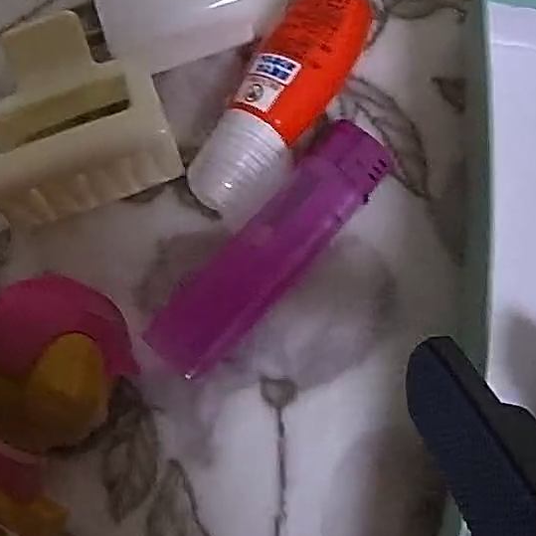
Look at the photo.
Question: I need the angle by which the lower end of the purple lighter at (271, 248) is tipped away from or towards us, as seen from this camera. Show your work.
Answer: Ends: lower (166, 363); upper (372, 130)
Axis, upper to lower (right, down, forward): x=-0.65, y=0.74, z=-0.15
Result: 11 deg towards

